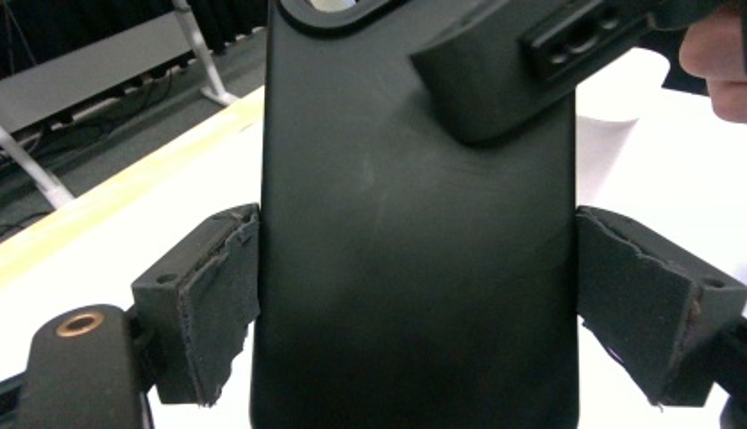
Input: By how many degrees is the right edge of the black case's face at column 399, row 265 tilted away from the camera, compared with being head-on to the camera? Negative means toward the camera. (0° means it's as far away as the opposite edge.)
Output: 0
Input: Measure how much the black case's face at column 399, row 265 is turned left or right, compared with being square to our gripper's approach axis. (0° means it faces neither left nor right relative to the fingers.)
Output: Left by 3°.
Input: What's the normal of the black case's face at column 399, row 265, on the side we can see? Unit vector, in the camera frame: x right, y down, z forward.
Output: x=-0.07, y=-0.04, z=-1.00
